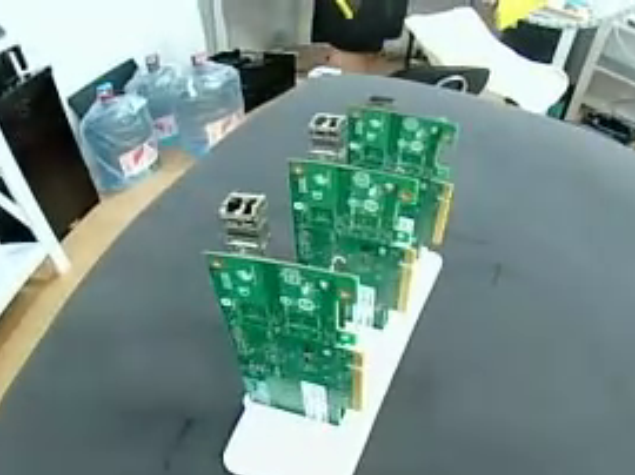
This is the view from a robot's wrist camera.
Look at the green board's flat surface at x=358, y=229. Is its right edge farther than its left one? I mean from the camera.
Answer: No.
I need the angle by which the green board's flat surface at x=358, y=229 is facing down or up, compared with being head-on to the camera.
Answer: 37° down.
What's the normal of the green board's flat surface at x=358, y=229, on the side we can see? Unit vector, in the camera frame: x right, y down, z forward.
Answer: x=-0.38, y=0.58, z=-0.72
